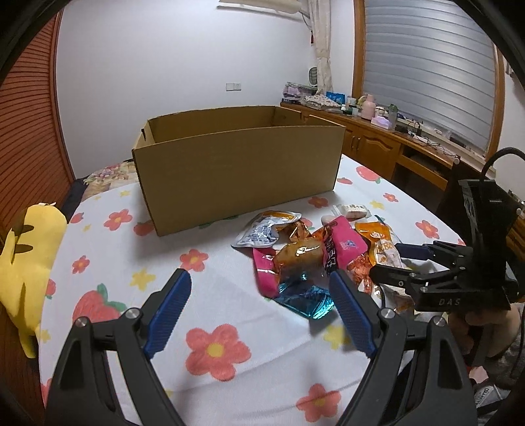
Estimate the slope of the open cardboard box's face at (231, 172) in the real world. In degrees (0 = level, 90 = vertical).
87 degrees
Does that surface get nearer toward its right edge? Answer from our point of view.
nope
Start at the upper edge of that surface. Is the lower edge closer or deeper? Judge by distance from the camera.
deeper
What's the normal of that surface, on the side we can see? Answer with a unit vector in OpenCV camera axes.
(0.46, 0.58, -0.68)
